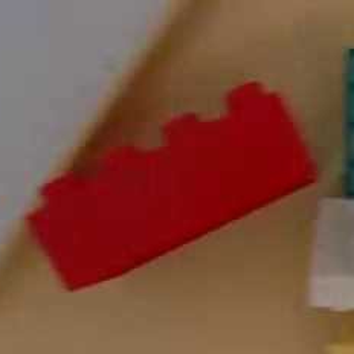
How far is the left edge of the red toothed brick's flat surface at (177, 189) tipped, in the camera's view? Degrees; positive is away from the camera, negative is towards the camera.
19
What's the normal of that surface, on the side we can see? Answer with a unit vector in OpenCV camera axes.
x=-0.32, y=-0.05, z=-0.95
